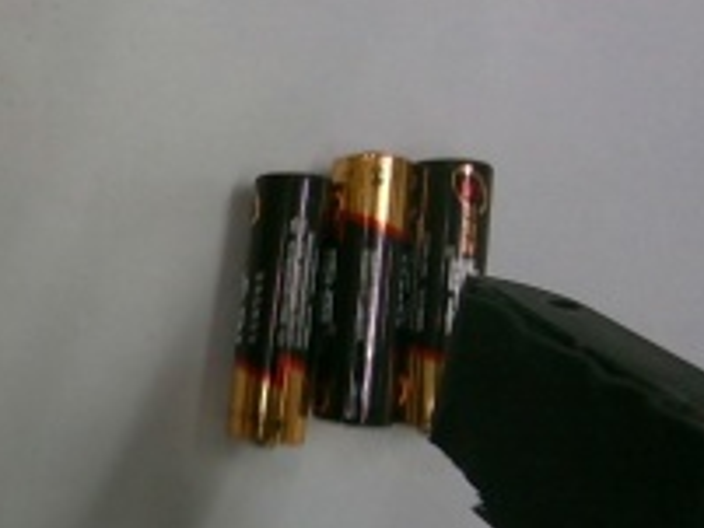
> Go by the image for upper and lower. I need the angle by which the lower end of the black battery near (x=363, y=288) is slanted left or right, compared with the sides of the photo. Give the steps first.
Ends: lower (x=351, y=423); upper (x=374, y=152)
Result: Left by 5 deg.
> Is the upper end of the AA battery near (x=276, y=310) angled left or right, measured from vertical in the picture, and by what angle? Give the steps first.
Ends: upper (x=285, y=174); lower (x=267, y=446)
Result: Right by 4 deg.
